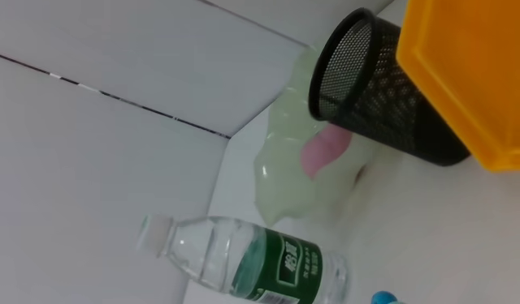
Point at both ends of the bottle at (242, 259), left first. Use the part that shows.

(140, 232) and (347, 287)

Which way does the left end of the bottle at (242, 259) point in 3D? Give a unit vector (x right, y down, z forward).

[-0.95, -0.28, -0.13]

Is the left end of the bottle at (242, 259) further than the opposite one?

no

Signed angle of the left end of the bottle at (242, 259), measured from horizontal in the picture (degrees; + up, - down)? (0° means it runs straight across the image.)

15

